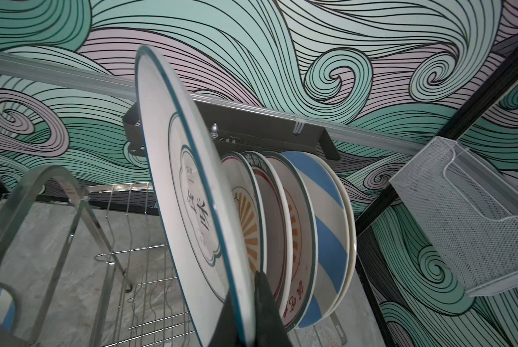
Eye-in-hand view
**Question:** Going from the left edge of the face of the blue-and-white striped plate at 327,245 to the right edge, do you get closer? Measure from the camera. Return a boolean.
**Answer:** True

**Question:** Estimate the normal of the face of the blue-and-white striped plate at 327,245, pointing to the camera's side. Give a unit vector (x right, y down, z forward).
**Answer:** (-0.72, -0.17, -0.67)

